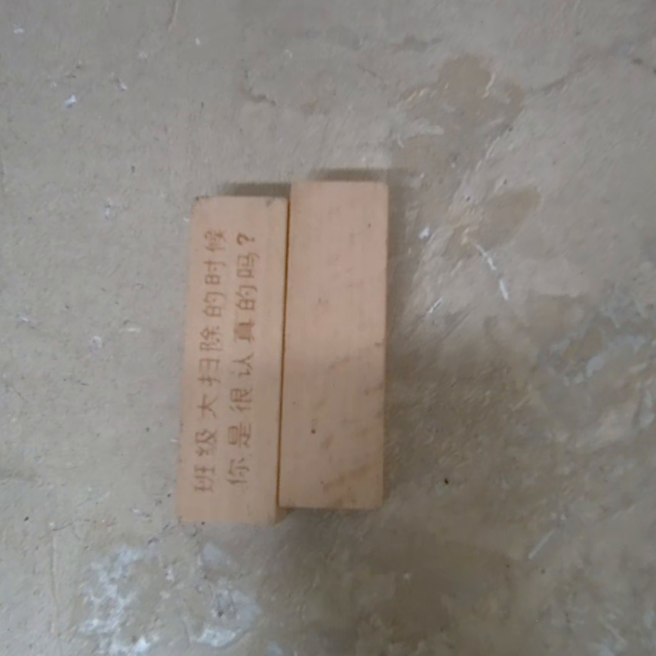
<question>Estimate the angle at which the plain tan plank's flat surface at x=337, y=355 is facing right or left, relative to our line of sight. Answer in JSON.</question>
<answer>{"direction": "left", "degrees": 5}</answer>
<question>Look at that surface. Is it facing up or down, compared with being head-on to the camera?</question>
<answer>Up</answer>
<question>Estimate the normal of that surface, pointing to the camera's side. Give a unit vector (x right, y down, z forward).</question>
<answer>x=-0.10, y=-0.24, z=-0.97</answer>
